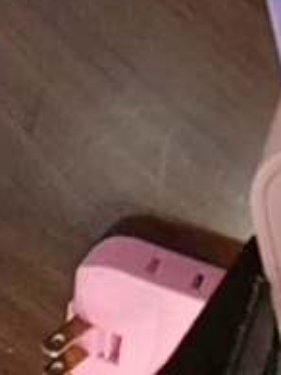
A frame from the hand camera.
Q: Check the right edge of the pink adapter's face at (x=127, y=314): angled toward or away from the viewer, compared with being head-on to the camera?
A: toward
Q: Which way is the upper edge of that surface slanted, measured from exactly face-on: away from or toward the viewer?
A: toward
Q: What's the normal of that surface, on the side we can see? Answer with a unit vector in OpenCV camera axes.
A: x=-0.37, y=0.49, z=-0.79
